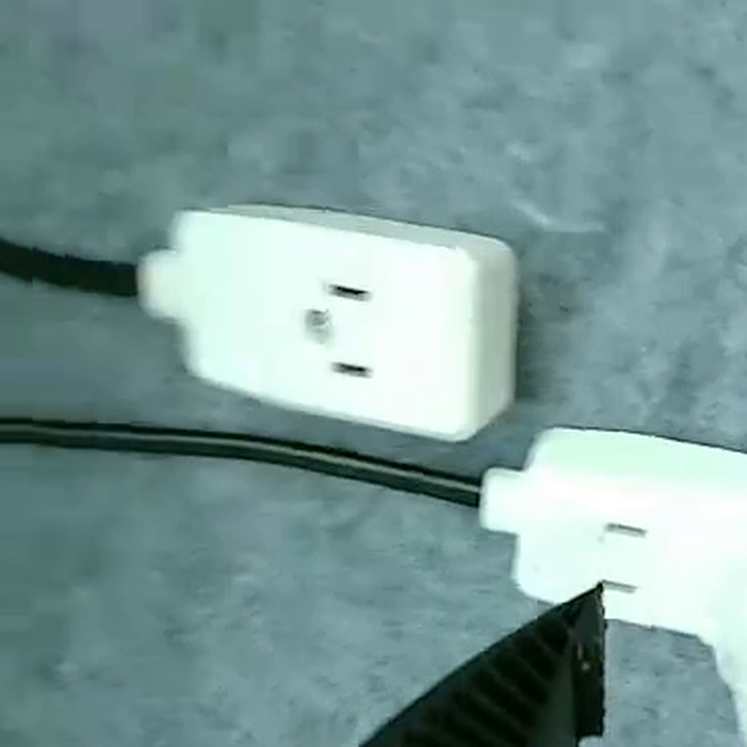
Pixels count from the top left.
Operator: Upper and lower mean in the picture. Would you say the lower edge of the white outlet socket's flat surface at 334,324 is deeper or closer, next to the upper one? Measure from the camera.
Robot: deeper
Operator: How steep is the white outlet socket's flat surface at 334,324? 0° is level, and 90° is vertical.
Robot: 7 degrees
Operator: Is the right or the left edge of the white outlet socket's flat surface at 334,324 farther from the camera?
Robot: the left edge
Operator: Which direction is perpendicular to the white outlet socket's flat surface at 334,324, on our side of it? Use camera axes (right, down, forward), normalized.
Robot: x=-0.43, y=0.33, z=-0.84
